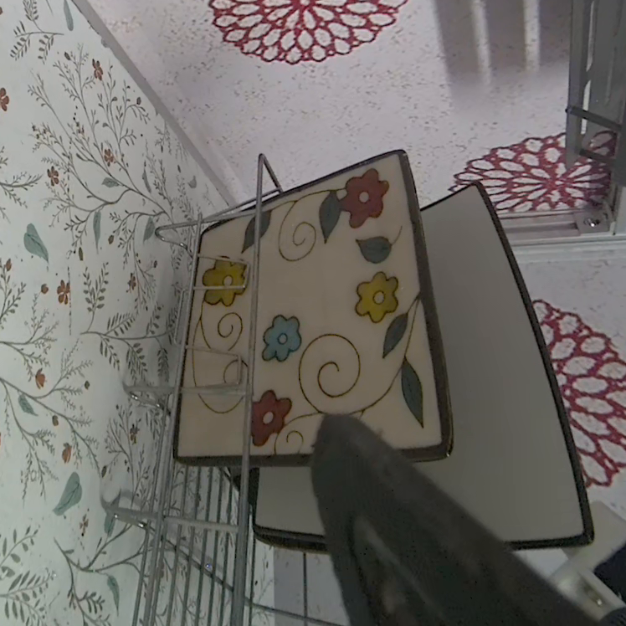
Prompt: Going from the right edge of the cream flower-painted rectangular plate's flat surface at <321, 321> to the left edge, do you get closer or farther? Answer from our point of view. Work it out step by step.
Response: Normal (right, down, forward): (-0.53, -0.41, -0.74)
Result: Farther.

